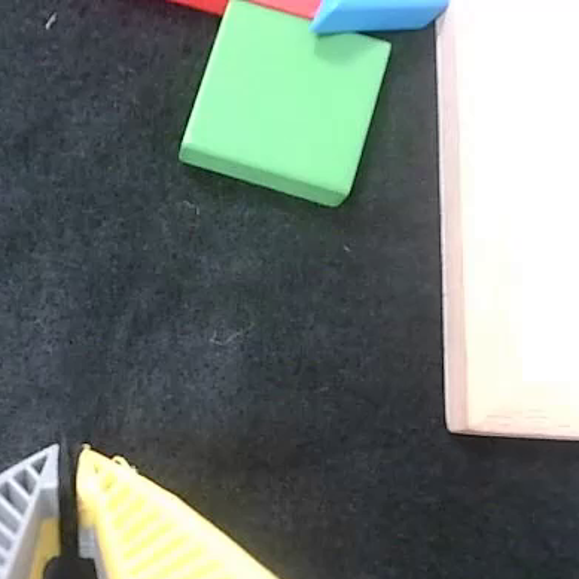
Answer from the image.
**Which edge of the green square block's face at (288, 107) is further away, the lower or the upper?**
Upper.

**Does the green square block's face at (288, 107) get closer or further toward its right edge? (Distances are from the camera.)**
Further.

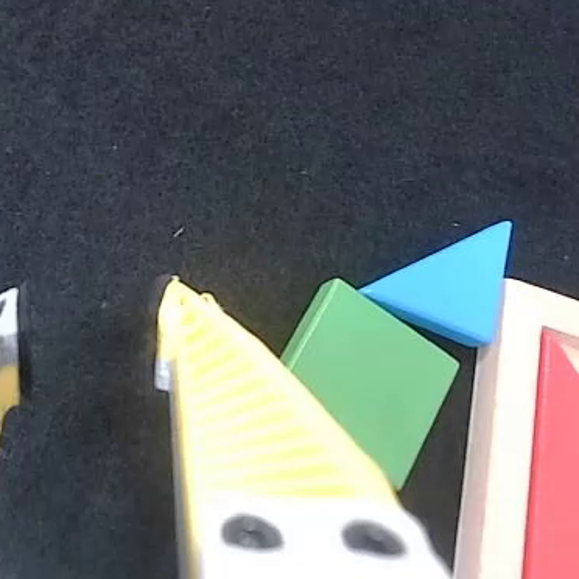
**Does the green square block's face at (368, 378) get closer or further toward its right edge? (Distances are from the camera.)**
Further.

